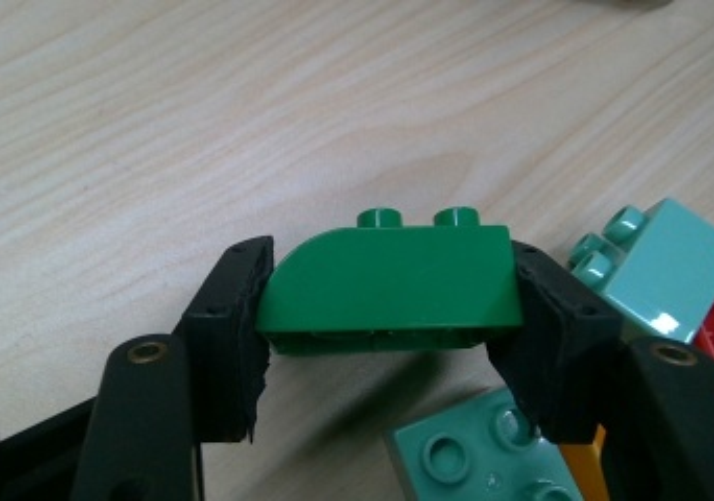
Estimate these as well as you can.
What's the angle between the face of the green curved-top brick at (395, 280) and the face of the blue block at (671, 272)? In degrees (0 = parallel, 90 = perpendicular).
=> 4 degrees.
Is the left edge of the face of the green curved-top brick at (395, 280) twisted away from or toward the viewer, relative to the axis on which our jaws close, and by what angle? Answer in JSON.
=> {"direction": "away", "degrees": 3}
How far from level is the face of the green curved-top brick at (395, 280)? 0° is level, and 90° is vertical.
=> 5 degrees.
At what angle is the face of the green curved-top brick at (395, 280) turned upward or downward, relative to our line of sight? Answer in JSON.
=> {"direction": "up", "degrees": 18}
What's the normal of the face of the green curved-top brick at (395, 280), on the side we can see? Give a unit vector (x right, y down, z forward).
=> (-0.01, -0.37, -0.93)
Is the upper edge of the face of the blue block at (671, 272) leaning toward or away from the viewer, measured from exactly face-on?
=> Away.
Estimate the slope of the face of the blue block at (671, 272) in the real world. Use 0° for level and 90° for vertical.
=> 1 degree.
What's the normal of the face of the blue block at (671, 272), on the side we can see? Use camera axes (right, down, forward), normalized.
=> (0.06, -0.36, -0.93)
